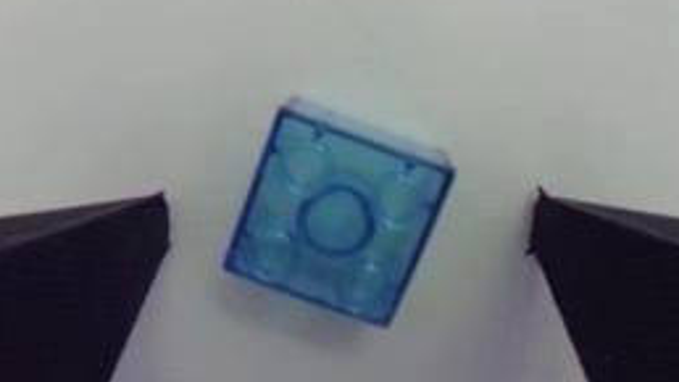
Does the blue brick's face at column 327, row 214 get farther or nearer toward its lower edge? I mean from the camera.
farther
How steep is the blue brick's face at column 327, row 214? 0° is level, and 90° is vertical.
2 degrees
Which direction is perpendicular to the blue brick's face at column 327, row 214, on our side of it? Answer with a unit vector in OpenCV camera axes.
[-0.01, 0.26, -0.96]
